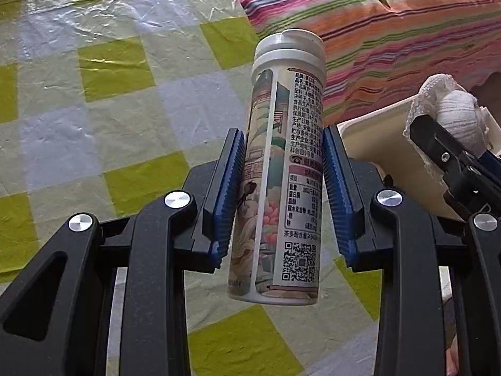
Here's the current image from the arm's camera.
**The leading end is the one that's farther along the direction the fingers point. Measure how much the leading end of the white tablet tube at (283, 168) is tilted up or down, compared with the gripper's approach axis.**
38° up

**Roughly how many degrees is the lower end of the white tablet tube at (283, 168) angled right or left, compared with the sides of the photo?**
4° left

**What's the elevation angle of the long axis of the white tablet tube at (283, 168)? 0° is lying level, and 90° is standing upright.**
7°

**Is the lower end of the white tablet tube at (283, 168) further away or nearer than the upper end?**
nearer

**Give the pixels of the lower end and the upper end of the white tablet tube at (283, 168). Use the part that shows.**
(274, 305) and (291, 28)

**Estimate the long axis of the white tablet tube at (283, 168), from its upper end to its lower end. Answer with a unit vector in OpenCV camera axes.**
[-0.10, 0.97, -0.23]

